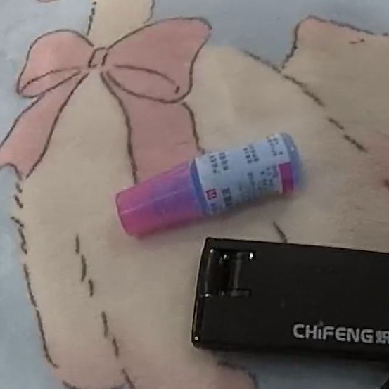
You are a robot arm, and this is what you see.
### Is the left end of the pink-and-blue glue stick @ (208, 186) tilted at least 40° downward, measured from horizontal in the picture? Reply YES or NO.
NO

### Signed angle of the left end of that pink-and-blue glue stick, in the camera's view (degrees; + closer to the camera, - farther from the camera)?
-5

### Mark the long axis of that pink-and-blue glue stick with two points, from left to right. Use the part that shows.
(118, 220) and (300, 158)

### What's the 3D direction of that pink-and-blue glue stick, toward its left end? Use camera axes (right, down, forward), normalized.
[-0.94, 0.31, 0.12]

